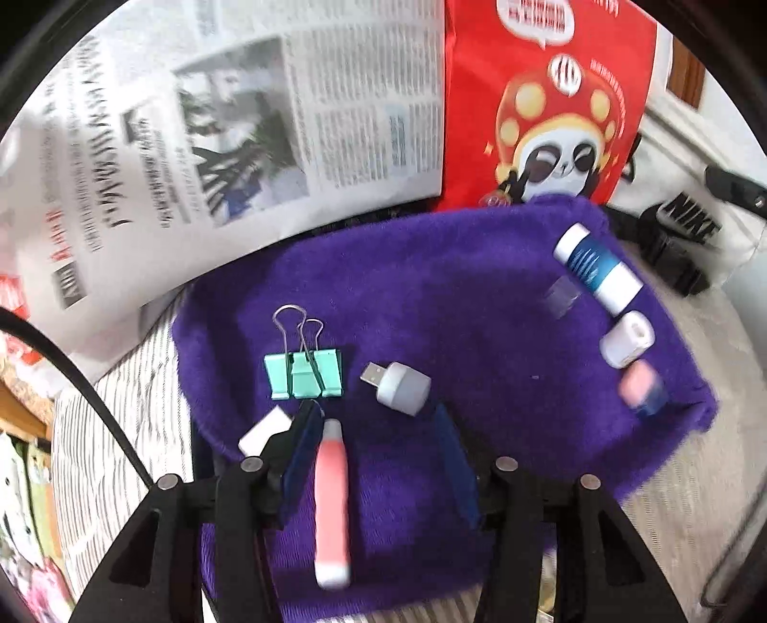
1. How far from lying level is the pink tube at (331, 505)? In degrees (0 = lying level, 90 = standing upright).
4°
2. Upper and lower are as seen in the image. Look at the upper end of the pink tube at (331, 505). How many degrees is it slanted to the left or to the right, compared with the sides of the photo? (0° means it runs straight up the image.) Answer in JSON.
{"direction": "left", "degrees": 1}
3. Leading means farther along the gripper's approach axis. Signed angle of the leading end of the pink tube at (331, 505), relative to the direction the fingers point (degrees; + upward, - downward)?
40
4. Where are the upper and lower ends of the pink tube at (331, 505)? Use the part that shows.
(332, 419) and (334, 589)
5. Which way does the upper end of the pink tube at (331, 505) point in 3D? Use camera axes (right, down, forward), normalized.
x=-0.05, y=-0.78, z=0.63
